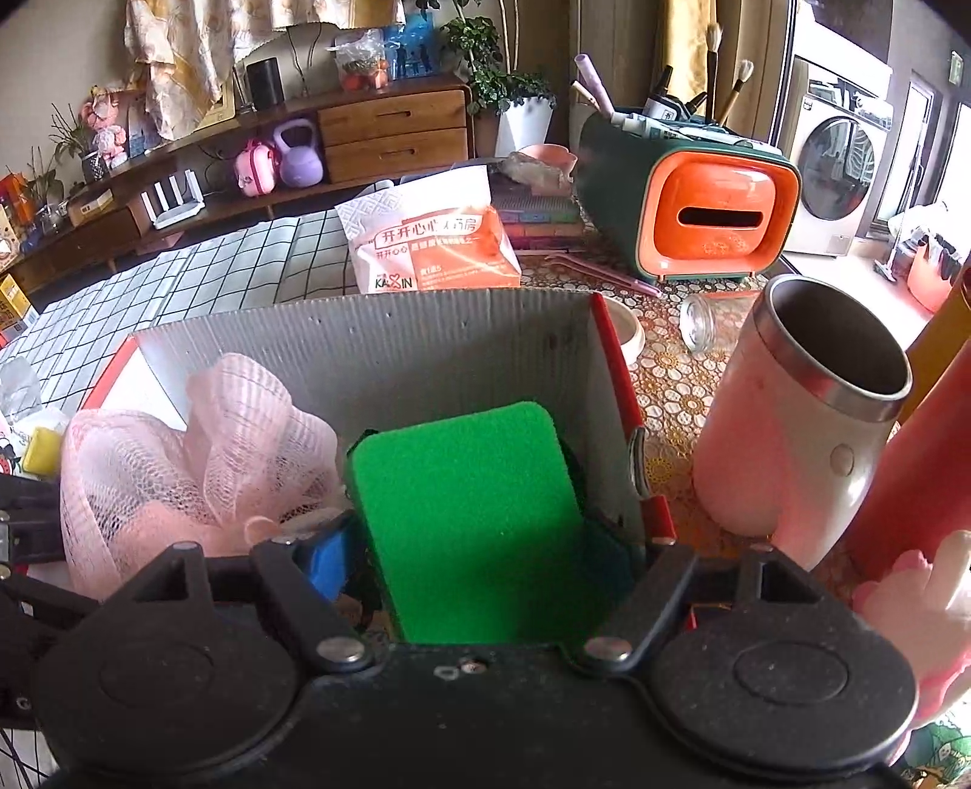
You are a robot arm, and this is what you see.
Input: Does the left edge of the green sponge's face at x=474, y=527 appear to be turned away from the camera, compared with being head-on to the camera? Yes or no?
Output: no
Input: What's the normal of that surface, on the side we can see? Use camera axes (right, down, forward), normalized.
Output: (0.31, -0.23, -0.92)
